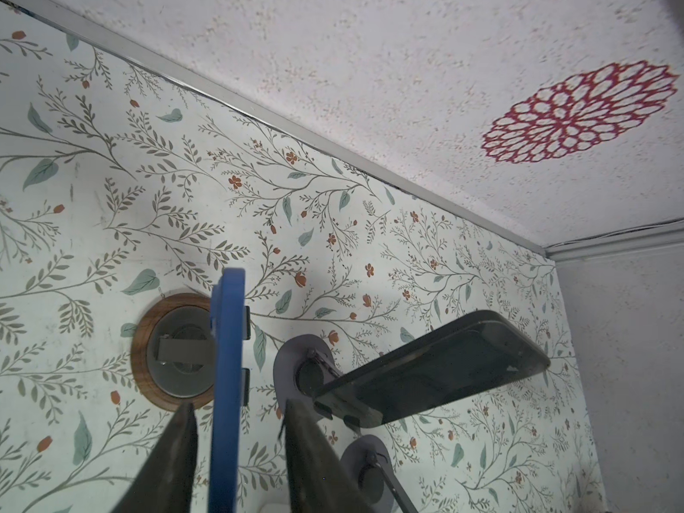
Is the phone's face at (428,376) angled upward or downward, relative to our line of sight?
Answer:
Down.
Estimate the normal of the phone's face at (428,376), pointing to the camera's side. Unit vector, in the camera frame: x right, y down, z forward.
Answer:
x=0.09, y=0.65, z=-0.75
